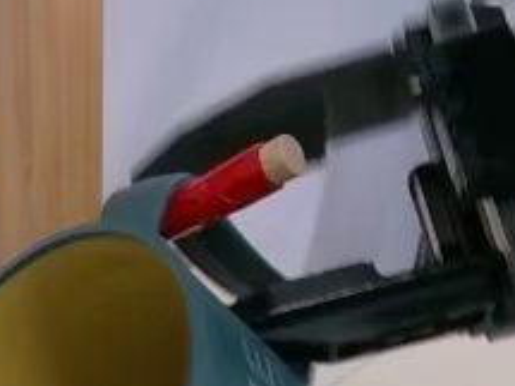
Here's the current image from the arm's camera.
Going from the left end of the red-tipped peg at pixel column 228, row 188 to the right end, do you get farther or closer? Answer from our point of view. closer
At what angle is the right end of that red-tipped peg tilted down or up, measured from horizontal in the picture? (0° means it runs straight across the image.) 30 degrees up
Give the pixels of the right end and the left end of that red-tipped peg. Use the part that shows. column 299, row 147 and column 160, row 227
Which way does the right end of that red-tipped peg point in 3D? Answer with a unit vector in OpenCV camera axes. x=0.68, y=-0.35, z=-0.65
